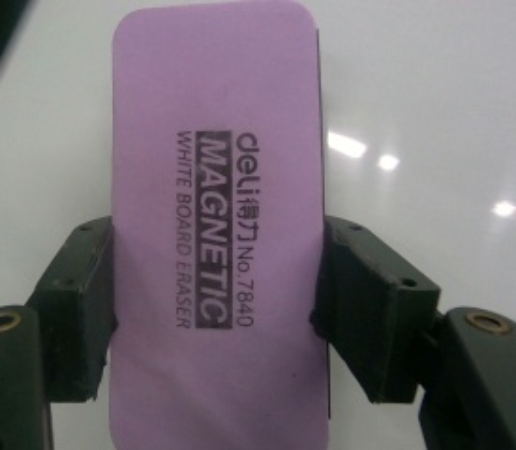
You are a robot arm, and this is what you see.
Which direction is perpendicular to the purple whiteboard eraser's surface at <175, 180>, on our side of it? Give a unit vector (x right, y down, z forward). [0.09, 0.04, -1.00]
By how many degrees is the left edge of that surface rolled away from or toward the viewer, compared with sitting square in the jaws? away by 6°
